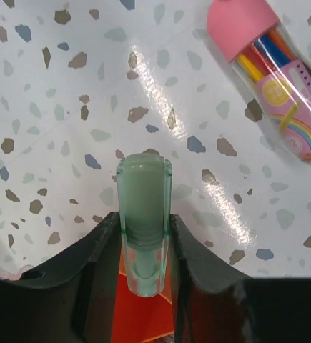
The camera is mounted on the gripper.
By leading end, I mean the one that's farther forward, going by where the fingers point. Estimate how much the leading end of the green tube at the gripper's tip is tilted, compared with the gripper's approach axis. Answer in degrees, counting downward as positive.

-65

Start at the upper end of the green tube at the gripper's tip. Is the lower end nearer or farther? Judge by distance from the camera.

farther

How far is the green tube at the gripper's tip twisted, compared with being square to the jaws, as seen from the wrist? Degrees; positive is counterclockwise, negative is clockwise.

0

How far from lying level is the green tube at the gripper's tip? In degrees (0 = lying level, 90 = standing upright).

8°

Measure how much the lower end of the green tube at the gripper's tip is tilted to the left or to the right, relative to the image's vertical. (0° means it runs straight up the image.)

1° right

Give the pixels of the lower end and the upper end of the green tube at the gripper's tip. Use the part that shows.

(144, 297) and (142, 153)

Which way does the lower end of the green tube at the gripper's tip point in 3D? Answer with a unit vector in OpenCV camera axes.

x=0.00, y=0.92, z=0.38

